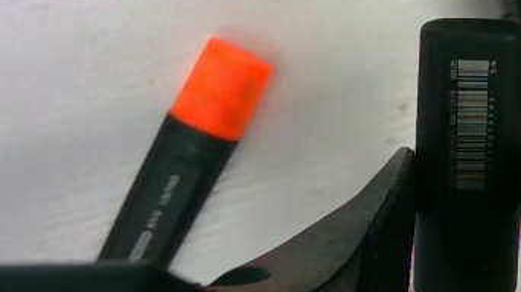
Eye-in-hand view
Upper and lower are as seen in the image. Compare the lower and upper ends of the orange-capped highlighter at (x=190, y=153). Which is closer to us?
Upper.
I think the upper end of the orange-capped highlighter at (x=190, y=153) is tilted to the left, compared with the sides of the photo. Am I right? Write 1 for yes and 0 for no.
0
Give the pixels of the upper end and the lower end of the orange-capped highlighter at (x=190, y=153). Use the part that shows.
(x=244, y=49) and (x=130, y=268)
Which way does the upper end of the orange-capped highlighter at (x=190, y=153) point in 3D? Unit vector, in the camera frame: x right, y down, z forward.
(0.42, -0.87, -0.25)
